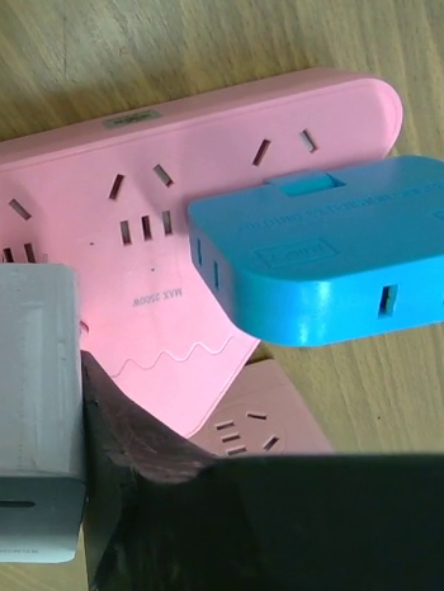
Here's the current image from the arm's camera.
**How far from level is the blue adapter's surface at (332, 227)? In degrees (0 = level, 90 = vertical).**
83 deg.

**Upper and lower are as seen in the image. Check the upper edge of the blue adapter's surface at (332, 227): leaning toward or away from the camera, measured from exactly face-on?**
Away.

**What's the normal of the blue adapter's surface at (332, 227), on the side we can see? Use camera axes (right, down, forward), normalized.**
x=-0.02, y=-0.82, z=-0.56

